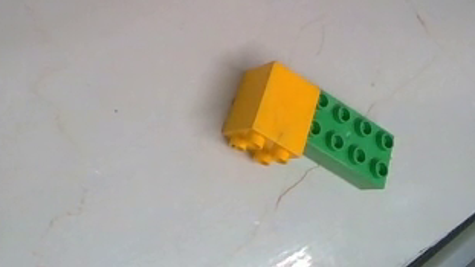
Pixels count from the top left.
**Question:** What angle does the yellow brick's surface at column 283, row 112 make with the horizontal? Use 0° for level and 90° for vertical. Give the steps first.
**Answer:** Normal (right, down, forward): (0.48, -0.08, -0.87)
Up: (0.50, -0.08, -0.86)
Result: 2°

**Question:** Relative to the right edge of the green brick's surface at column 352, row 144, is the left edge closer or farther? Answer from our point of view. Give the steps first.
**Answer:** Normal (right, down, forward): (0.50, -0.04, -0.86)
Result: Closer

